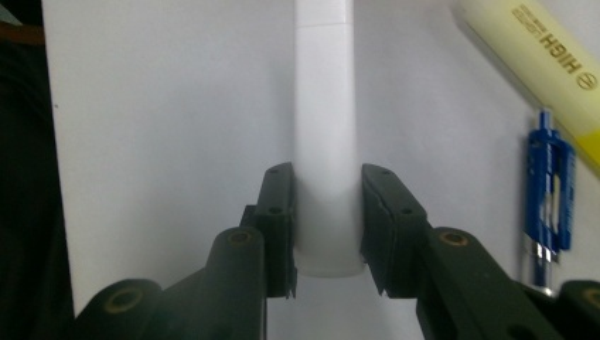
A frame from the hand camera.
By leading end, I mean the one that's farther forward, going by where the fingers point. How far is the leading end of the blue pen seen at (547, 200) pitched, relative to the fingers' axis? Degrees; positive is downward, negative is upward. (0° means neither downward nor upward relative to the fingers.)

-63

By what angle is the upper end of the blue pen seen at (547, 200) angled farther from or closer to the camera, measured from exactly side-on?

10 degrees farther from the camera

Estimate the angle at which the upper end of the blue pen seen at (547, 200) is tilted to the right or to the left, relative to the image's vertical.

3 degrees to the right

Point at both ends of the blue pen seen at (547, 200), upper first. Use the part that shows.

(552, 109) and (543, 293)

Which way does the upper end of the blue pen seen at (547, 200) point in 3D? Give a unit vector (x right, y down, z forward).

[0.18, -0.97, 0.16]

